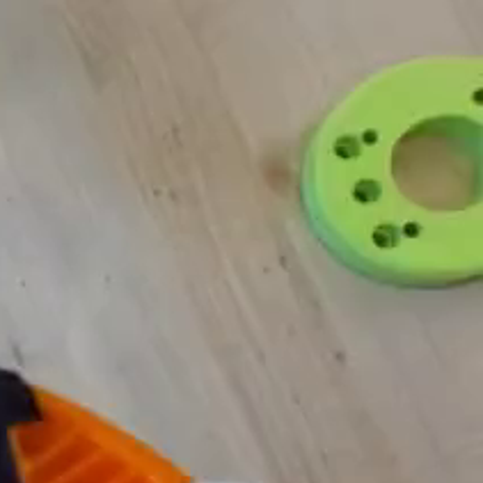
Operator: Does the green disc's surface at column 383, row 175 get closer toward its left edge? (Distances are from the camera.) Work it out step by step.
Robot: Normal (right, down, forward): x=0.22, y=-0.27, z=-0.94
Result: yes
